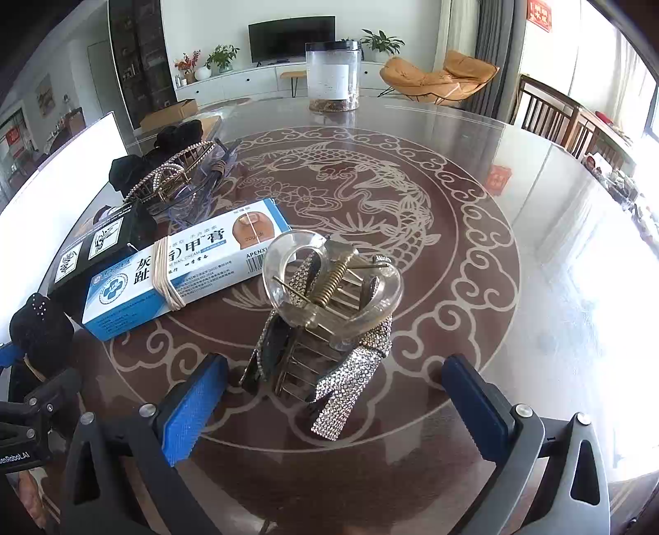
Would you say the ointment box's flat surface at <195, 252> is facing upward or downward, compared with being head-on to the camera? Up
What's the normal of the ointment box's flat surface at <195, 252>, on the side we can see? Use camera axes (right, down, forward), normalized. x=-0.03, y=-0.68, z=-0.73
